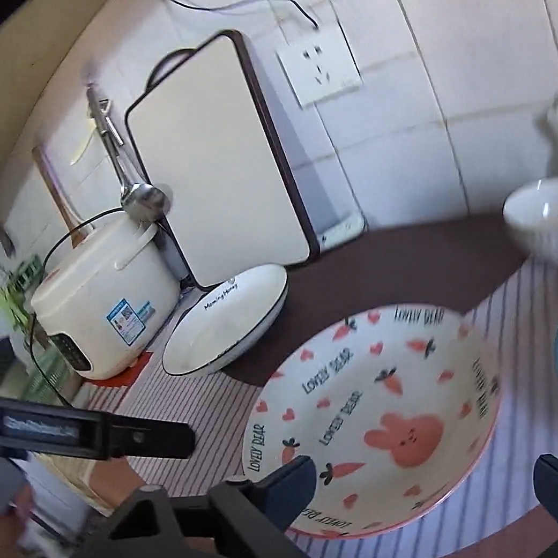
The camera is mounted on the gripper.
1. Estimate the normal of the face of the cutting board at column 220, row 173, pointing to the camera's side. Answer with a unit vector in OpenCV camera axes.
(-0.50, 0.48, -0.72)
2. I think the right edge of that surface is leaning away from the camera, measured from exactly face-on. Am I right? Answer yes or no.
No
